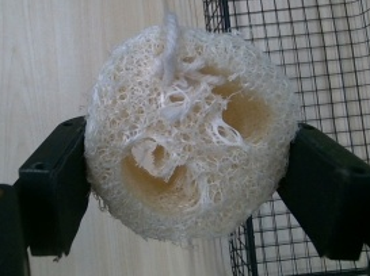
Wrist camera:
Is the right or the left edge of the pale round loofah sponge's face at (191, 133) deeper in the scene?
Right.
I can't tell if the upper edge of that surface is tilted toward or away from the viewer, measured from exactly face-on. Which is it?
Toward.
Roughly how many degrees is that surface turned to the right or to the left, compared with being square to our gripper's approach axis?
Right by 4 degrees.
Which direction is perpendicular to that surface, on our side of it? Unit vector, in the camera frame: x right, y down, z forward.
[0.18, 0.23, -0.96]
